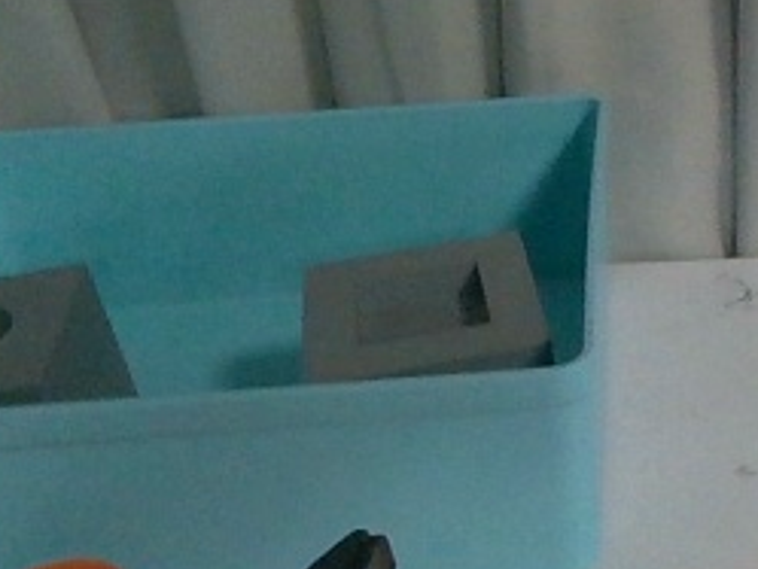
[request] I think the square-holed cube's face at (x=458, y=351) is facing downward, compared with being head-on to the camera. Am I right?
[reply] No.
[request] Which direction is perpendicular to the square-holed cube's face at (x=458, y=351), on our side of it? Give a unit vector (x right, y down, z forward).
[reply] (-0.18, -0.84, -0.50)
